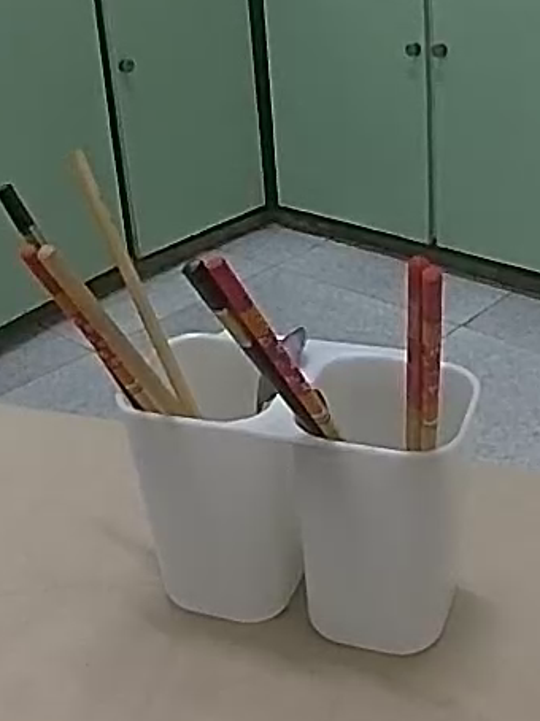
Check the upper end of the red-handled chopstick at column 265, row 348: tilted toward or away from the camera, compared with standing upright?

toward

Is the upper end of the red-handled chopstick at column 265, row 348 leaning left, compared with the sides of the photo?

yes

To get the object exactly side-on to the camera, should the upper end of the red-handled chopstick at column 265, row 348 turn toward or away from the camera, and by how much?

turn it 42 degrees away from the camera

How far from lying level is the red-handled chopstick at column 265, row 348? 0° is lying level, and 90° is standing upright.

60 degrees

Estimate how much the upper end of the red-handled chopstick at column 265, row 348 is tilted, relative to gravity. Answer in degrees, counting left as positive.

25

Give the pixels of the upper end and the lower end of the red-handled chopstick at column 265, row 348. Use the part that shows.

column 196, row 256 and column 334, row 440

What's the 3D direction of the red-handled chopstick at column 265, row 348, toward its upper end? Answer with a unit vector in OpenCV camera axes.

x=-0.45, y=-0.60, z=-0.66

